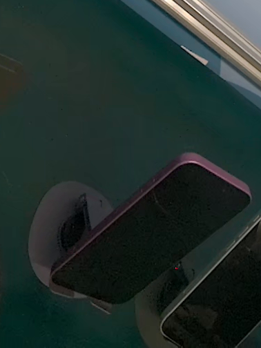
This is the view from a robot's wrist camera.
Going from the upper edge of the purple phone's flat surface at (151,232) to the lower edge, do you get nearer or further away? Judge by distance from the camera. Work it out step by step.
Normal (right, down, forward): (0.00, 0.75, -0.66)
Result: Further away

